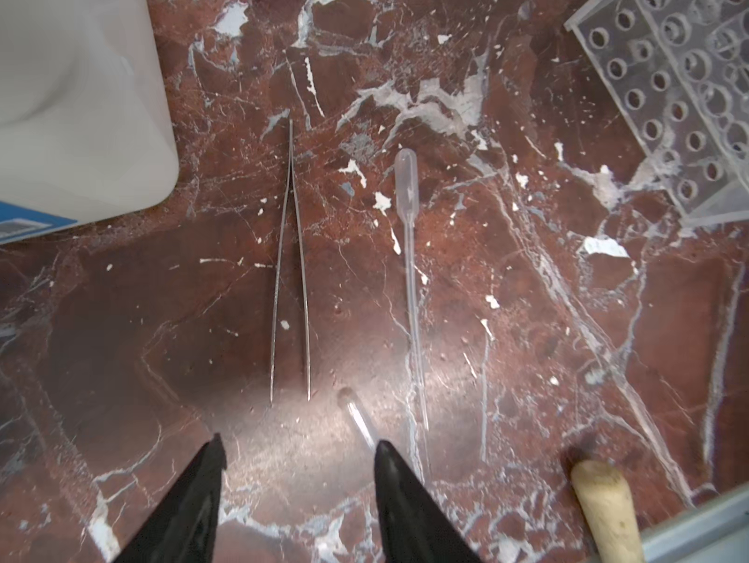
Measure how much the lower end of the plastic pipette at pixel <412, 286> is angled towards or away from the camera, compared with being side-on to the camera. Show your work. Ends: lower <421, 429>; upper <403, 148>
Axis, upper to lower (right, down, forward): [0.07, 1.00, 0.05]
Result: Away by 5°.
